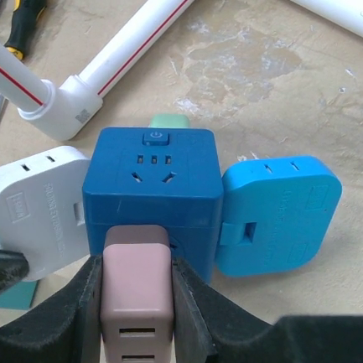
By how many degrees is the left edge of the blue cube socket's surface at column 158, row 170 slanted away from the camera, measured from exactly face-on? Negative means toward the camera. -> -2
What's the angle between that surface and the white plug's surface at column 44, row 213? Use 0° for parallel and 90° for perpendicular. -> 85°
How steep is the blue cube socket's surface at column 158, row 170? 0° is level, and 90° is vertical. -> 37°
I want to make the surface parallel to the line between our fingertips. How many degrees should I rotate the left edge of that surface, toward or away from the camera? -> turn it toward the camera by 1°
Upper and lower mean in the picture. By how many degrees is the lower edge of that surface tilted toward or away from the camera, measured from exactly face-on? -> toward the camera by 55°
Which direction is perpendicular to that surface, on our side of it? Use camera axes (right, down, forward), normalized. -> (0.05, -0.80, -0.60)
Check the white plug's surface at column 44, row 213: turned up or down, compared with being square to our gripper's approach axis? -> up
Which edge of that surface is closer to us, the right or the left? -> the left edge
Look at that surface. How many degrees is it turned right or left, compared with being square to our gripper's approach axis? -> right by 36°
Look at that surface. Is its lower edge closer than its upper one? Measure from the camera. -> no
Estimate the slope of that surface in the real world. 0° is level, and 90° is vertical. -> 76°
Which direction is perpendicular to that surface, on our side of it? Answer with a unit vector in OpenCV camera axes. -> (0.65, 0.42, -0.63)
